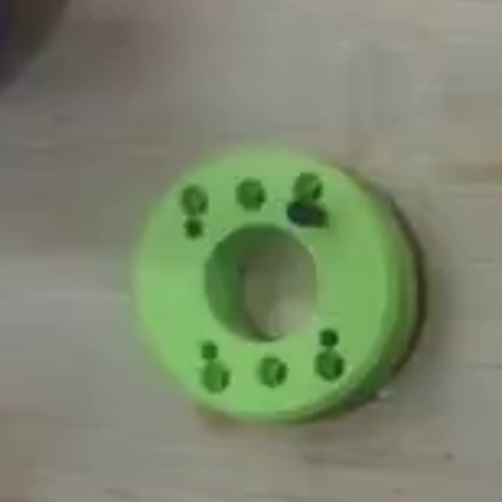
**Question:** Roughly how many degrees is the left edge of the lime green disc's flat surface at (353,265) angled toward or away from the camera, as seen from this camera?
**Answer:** Away by 25 degrees.

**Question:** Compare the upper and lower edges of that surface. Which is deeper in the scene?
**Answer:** Upper.

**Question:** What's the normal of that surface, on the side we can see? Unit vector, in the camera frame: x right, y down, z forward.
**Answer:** x=-0.48, y=-0.15, z=-0.86

